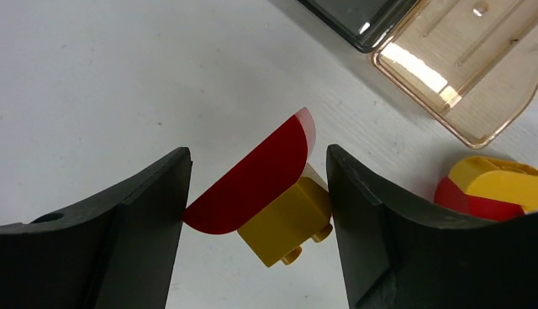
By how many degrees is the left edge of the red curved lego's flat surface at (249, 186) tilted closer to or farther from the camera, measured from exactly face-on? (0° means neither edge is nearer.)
Farther by 13°

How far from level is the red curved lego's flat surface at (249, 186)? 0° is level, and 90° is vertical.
3°

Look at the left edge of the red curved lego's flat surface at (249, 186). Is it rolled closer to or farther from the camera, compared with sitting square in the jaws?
Farther

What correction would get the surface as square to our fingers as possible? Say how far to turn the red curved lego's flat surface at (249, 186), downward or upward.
Turn it down by 44°

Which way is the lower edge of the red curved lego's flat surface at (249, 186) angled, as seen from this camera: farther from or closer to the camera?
Farther

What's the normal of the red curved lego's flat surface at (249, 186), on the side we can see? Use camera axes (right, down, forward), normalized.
(-0.15, 0.23, -0.96)

